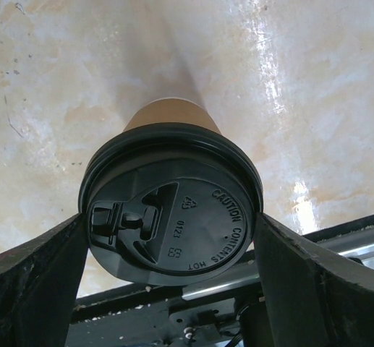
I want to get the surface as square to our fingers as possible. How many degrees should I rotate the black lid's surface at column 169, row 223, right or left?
turn it left by 1 deg
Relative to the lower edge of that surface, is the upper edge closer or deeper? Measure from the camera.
closer
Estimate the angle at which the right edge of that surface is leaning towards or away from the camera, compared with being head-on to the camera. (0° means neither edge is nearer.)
0 deg
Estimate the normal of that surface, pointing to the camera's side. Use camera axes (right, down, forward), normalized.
(0.05, 0.47, -0.88)
